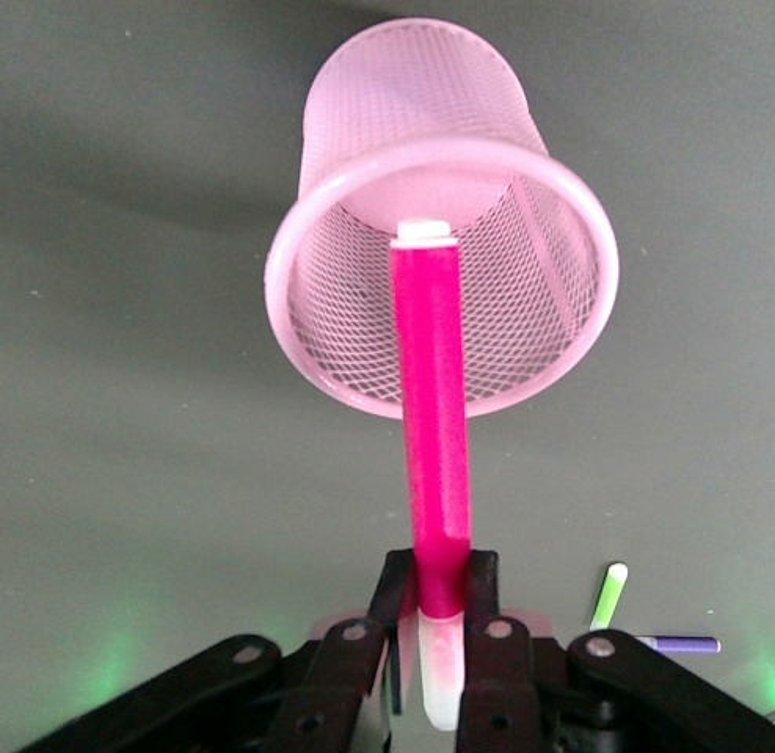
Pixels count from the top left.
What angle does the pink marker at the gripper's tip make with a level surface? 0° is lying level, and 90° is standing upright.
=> 25°.
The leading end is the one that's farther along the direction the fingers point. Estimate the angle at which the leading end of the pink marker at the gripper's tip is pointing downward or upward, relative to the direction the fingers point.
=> Downward by 74°.
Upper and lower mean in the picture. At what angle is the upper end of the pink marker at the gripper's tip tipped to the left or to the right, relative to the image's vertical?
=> To the left by 2°.
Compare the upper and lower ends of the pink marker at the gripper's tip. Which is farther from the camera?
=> The lower end.
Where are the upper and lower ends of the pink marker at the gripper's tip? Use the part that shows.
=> (426, 220) and (445, 729)
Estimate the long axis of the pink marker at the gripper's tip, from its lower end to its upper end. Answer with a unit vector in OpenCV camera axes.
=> [-0.06, -0.94, -0.34]
